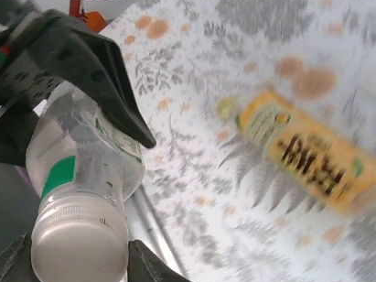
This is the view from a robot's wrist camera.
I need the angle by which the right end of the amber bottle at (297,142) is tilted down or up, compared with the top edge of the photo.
down by 38 degrees
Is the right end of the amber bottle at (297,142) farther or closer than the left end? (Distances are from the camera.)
closer
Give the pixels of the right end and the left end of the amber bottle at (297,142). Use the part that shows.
(373,201) and (230,90)
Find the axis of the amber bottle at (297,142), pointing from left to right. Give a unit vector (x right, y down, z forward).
[0.59, 0.60, -0.54]
